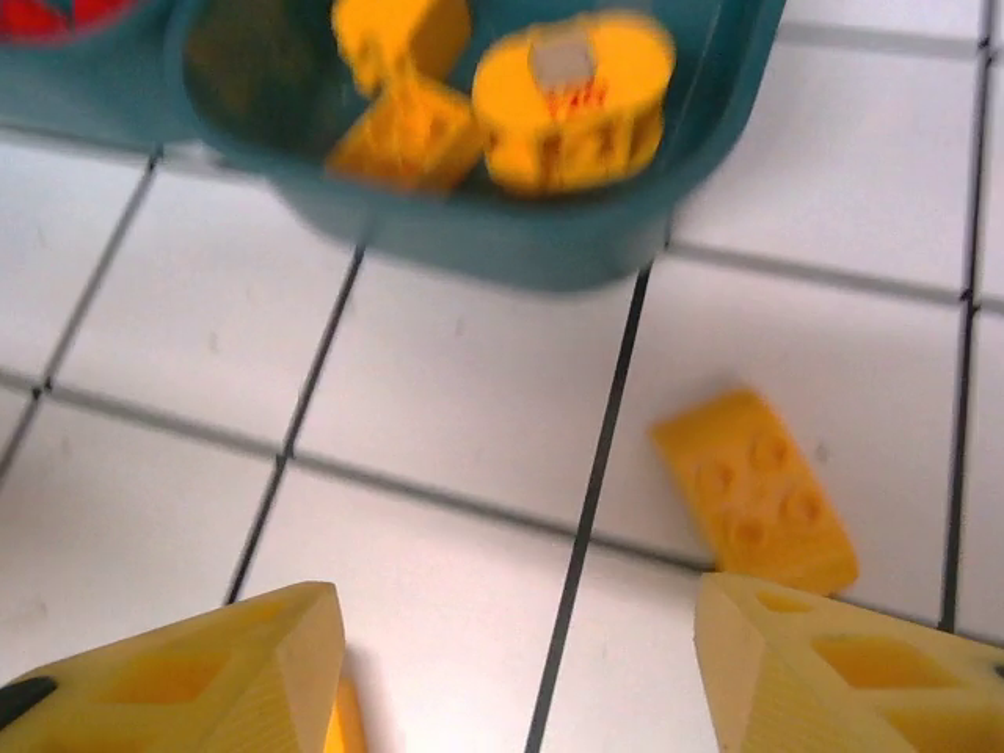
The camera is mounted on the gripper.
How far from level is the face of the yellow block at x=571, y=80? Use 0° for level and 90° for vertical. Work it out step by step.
Normal (right, down, forward): [-0.12, -0.30, -0.95]
Up: [-0.12, -0.32, -0.94]
Result: 1°

